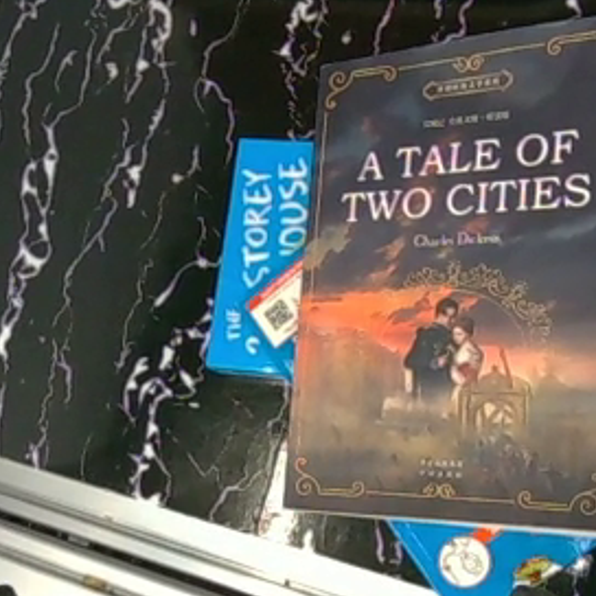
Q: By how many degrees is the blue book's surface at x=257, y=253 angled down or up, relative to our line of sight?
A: 18° up.
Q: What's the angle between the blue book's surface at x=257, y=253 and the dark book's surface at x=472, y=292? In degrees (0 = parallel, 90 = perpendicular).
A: 4°.
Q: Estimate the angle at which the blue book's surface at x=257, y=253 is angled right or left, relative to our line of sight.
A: 22° left.
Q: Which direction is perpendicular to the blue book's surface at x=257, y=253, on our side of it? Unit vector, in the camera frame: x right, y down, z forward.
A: (-0.32, -0.25, -0.91)
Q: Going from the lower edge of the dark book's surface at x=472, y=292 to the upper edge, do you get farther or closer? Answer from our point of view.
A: Farther.
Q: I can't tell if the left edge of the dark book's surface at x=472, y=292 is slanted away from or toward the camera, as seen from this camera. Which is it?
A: Away.
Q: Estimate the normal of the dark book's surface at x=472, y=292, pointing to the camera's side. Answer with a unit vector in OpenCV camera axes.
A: (-0.38, -0.25, -0.89)
